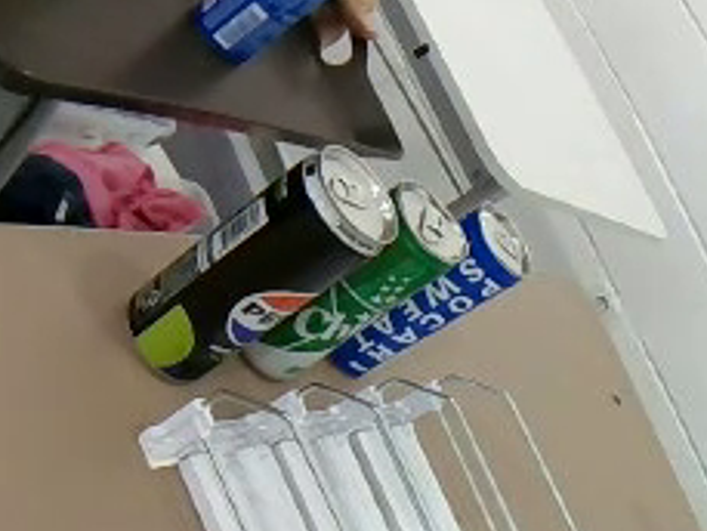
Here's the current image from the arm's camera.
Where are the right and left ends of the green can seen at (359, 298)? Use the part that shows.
(459, 224) and (260, 375)
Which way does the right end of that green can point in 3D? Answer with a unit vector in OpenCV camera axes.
[0.69, -0.53, -0.49]
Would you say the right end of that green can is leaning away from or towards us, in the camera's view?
towards us
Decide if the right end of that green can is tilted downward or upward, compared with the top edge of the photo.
upward
